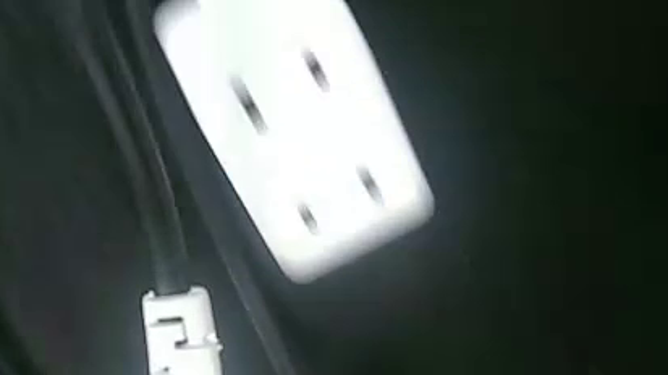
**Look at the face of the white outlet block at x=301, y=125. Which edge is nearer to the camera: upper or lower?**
Upper.

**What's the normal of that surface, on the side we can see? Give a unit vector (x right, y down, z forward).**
x=0.15, y=0.28, z=-0.95

